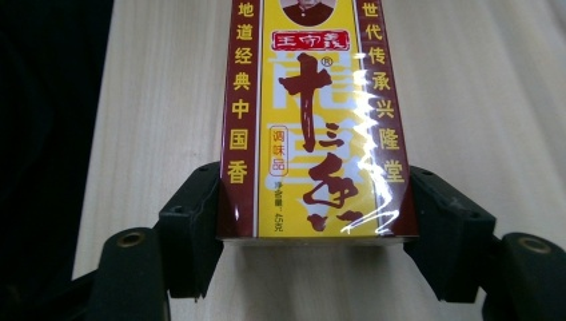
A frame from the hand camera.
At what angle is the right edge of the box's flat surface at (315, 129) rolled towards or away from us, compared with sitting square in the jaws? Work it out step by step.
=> Normal (right, down, forward): x=-0.01, y=-0.32, z=-0.95
Line between the fingertips: x=1.00, y=0.01, z=0.01
Result: 1° towards
